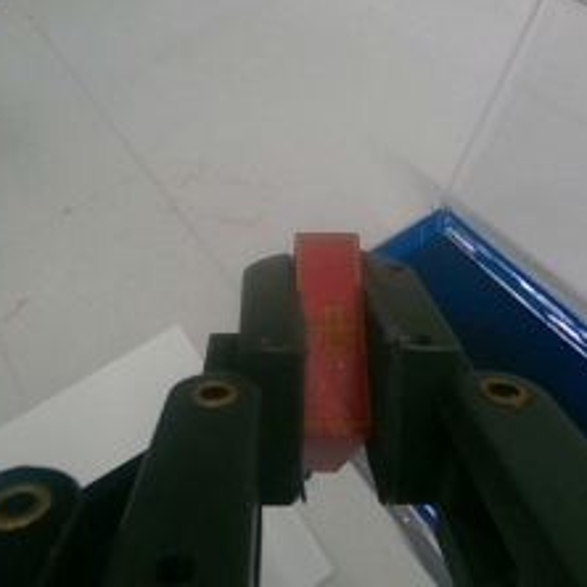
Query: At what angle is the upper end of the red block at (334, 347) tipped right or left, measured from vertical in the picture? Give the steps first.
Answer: Ends: upper (327, 232); lower (342, 469)
Result: 4 deg left.
